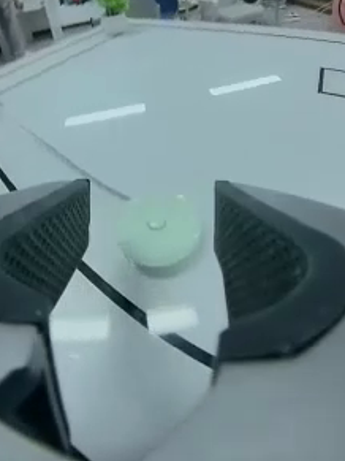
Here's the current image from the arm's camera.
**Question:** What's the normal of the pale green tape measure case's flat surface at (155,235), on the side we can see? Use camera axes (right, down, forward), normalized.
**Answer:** (-0.07, -0.45, -0.89)

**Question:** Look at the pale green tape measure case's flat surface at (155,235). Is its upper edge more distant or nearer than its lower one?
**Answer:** more distant

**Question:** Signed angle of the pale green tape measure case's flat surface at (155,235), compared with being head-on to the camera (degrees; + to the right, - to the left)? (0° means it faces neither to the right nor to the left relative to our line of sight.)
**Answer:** -7

